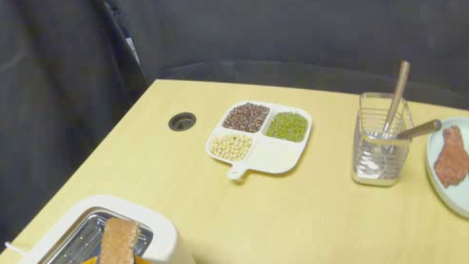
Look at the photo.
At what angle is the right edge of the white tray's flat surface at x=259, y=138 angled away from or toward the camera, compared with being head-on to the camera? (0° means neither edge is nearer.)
5° toward
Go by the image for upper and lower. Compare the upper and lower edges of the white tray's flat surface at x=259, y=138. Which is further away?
upper
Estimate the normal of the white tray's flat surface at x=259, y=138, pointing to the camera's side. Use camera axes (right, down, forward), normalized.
x=-0.12, y=-0.70, z=-0.70
